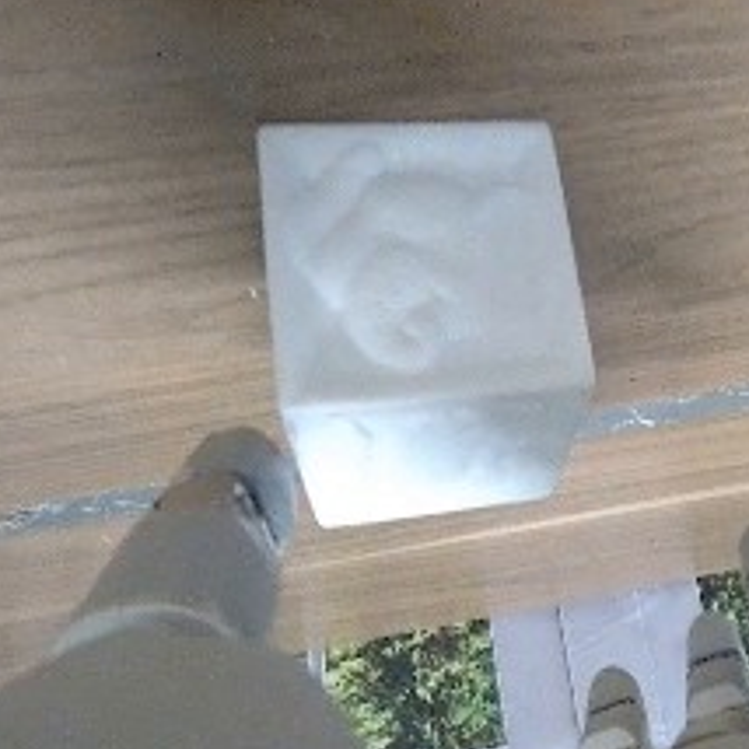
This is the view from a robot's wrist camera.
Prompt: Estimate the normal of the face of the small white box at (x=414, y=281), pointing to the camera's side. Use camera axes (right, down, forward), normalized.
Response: x=-0.13, y=-0.44, z=-0.89

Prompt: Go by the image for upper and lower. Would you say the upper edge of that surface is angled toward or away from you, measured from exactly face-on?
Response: away

